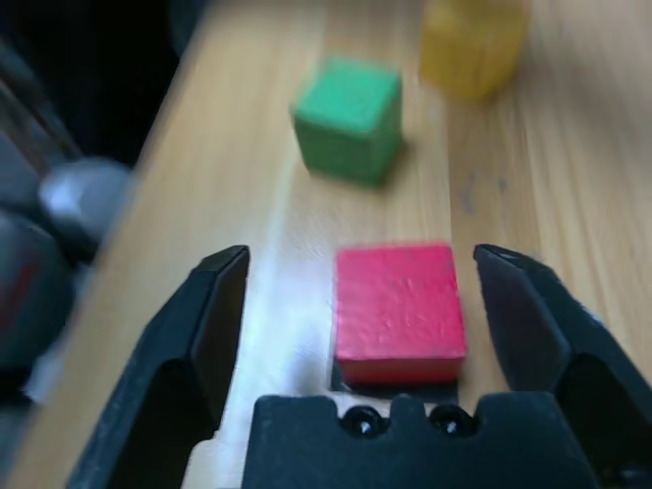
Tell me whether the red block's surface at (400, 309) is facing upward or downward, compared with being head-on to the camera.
up
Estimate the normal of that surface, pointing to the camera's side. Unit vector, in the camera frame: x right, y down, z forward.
x=-0.12, y=-0.48, z=-0.87
